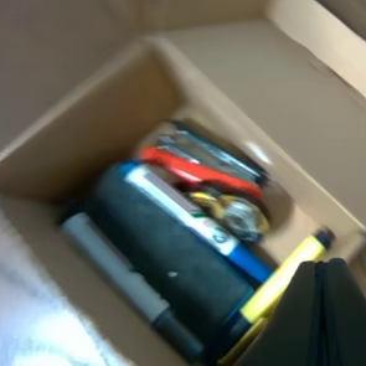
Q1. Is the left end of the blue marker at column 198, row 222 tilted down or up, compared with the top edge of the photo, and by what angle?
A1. Up by 39 deg.

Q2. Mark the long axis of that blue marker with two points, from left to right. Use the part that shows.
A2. column 125, row 163 and column 268, row 278

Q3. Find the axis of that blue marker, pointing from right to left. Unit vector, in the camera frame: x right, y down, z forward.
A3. [-0.75, -0.64, 0.14]

